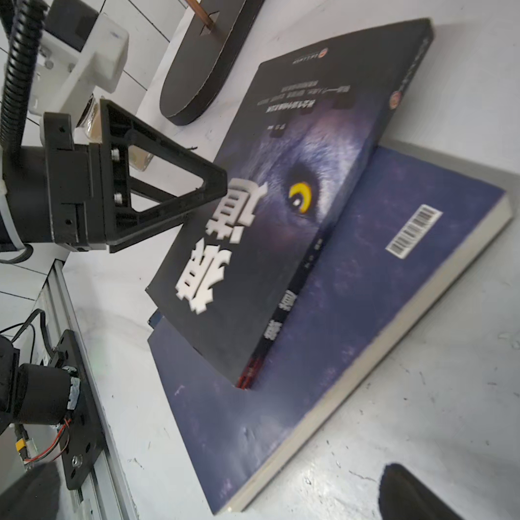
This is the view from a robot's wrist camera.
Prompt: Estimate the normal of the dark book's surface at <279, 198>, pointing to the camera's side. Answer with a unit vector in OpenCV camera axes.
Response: [-0.59, -0.37, -0.72]

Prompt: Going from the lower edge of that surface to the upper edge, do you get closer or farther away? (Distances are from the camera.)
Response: farther away

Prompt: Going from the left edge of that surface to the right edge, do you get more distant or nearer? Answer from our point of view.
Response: nearer

